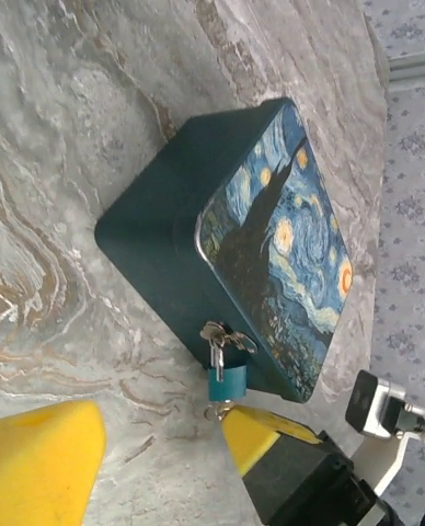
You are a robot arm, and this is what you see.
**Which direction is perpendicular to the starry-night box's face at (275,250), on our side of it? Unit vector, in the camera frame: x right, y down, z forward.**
[0.78, 0.04, -0.63]

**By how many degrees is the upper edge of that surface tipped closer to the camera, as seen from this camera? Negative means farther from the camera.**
3

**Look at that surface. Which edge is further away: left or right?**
the right edge

